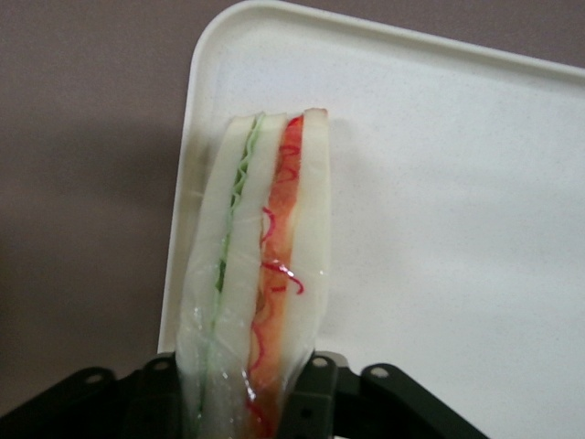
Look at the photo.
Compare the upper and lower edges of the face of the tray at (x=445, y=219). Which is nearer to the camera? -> the upper edge
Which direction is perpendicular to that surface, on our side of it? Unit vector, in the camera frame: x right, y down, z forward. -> x=-0.03, y=0.23, z=-0.97
